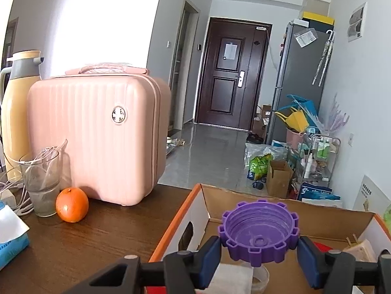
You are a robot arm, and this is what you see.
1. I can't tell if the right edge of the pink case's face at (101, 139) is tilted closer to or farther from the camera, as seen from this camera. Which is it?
Closer
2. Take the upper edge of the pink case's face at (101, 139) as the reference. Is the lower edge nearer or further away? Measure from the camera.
Further away
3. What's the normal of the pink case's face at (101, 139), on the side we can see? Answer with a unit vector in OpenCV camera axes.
[-0.19, 0.28, -0.94]
